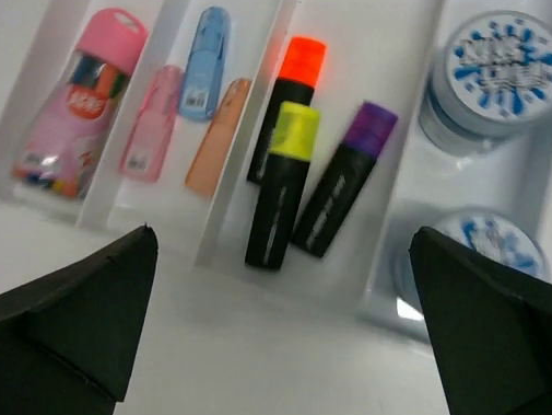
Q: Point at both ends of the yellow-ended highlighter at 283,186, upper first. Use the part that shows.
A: 303,105 and 262,268
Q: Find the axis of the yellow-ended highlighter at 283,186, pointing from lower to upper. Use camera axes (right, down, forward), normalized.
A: [0.24, -0.97, 0.02]
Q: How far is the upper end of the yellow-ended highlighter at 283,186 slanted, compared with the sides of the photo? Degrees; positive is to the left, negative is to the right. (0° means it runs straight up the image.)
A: -14
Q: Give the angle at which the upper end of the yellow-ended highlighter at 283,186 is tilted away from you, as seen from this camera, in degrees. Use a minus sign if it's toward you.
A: 4
